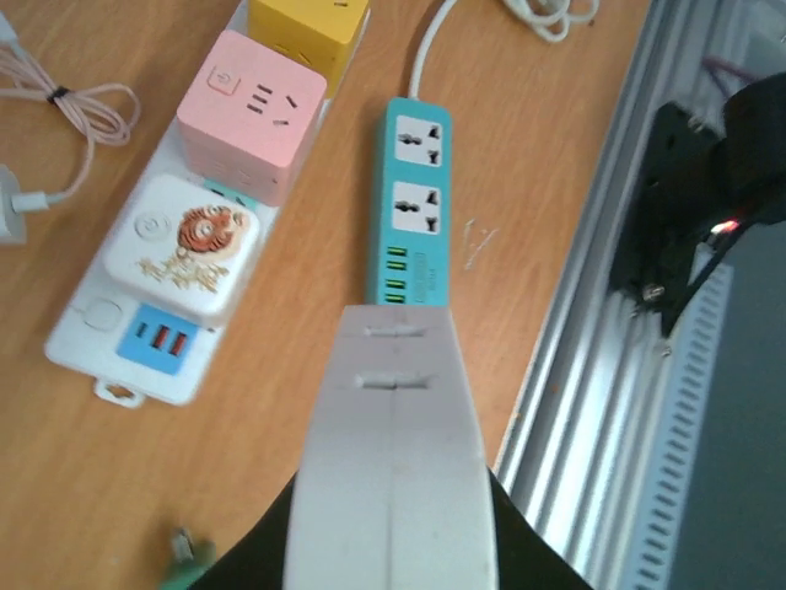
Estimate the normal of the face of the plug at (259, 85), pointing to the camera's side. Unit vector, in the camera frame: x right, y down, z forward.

[0.29, -0.16, -0.94]

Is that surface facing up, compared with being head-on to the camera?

yes

